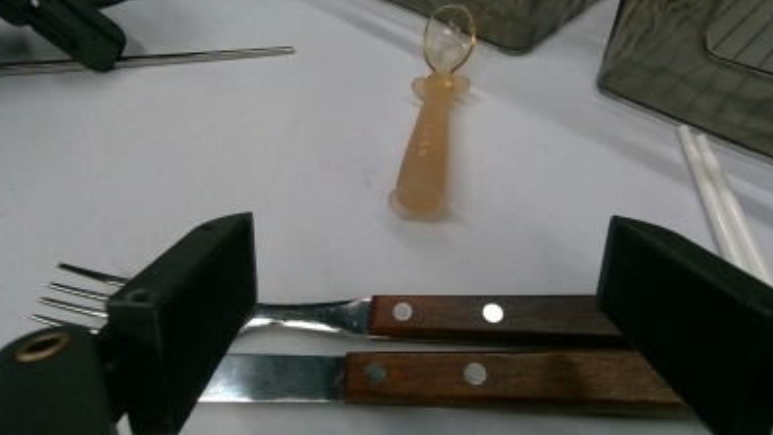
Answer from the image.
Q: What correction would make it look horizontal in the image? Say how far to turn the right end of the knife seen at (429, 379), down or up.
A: Turn it 1 deg up.
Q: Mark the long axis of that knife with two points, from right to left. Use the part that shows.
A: (679, 382) and (204, 376)
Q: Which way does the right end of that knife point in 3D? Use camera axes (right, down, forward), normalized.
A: (0.99, -0.05, -0.15)
